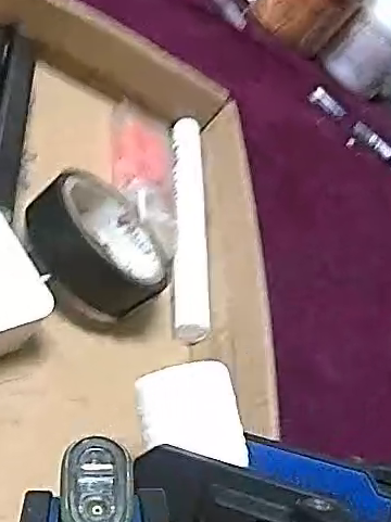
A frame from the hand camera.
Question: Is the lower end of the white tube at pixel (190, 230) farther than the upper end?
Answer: no

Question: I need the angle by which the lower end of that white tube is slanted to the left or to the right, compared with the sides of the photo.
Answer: 1 degree right

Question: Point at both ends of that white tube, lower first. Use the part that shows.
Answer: (192, 343) and (186, 117)

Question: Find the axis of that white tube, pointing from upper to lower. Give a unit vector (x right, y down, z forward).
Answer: [0.01, 0.73, -0.68]

